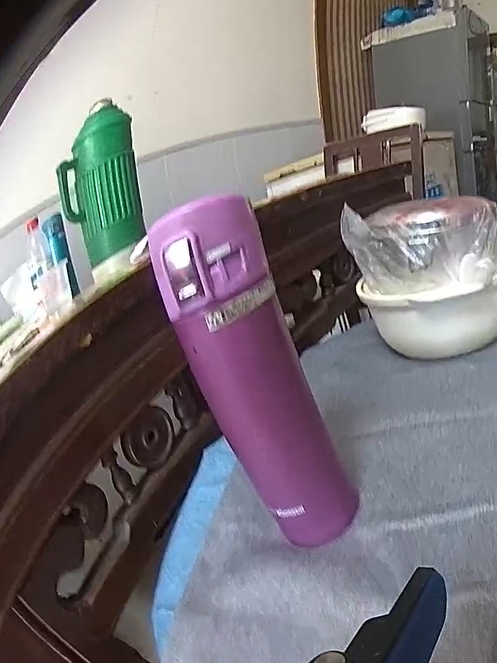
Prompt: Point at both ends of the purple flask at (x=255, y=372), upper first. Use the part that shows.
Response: (x=212, y=193) and (x=328, y=542)

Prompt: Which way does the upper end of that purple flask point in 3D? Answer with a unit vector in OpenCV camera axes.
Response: (-0.33, -0.90, -0.29)

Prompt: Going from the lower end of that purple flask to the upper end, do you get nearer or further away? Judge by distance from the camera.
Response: nearer

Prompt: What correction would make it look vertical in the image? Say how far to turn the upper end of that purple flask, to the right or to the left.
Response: turn it 18° to the right

